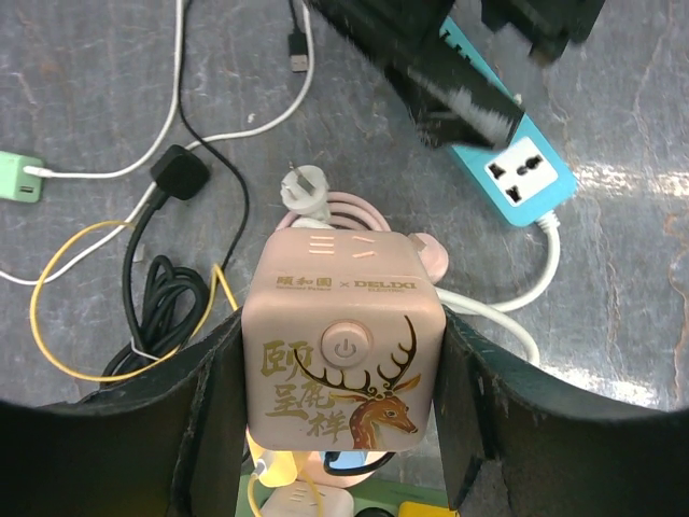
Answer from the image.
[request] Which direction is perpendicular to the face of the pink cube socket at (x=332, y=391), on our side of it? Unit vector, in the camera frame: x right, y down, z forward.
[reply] (0.04, 0.33, -0.94)
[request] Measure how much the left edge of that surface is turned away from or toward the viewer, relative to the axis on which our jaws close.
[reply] Toward by 3°.
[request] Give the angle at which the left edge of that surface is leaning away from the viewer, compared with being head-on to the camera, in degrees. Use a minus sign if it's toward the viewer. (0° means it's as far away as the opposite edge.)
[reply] -1
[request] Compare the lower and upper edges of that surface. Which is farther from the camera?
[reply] Lower.
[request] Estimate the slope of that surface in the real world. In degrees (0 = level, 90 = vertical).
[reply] 24°.
